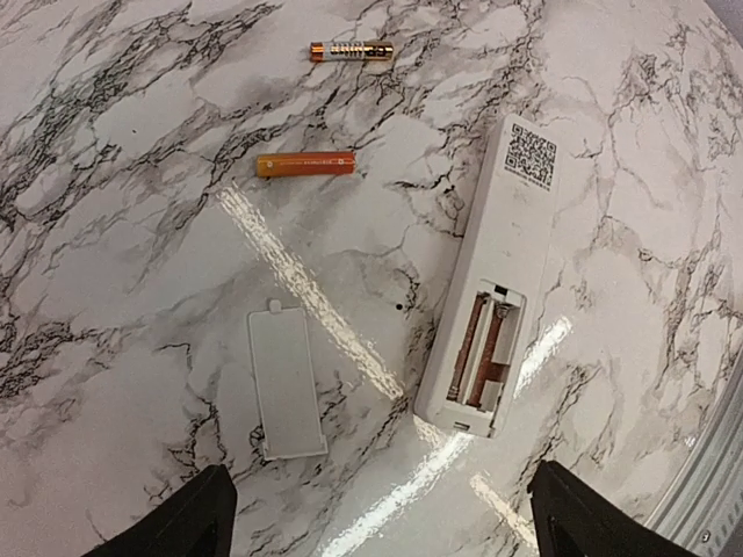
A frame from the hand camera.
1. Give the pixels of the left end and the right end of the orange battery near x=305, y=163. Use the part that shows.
x=256, y=166 and x=354, y=162
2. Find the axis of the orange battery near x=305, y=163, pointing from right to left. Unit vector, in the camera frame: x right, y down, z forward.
[-0.98, 0.07, -0.19]
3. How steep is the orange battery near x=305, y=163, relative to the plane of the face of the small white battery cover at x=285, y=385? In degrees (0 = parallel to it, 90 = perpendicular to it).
1°
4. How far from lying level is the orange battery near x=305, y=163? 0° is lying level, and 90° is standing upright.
1°
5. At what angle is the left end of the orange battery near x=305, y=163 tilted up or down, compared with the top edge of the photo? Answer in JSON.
{"direction": "down", "degrees": 2}
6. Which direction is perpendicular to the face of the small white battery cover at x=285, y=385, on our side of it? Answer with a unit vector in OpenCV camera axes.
[0.15, -0.16, -0.98]
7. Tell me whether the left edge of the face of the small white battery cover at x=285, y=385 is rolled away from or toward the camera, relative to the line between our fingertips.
Toward
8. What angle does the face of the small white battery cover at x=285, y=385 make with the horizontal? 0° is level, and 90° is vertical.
1°
